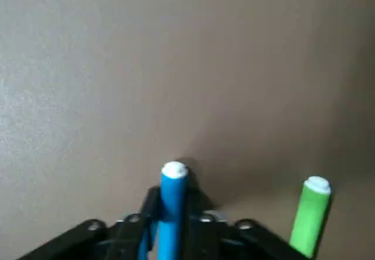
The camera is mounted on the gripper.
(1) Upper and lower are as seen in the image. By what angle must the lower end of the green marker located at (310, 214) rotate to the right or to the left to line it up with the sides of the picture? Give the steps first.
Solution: Ends: lower (300, 253); upper (319, 177)
Result: Turn it to the right by 14 degrees.
